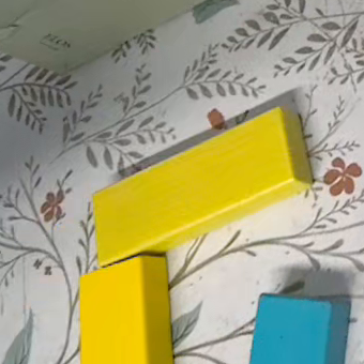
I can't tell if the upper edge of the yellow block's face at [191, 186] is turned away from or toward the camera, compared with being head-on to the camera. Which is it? away
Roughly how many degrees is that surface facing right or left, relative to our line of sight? left by 39 deg
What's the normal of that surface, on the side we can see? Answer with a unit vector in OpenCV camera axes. [-0.63, -0.17, -0.76]
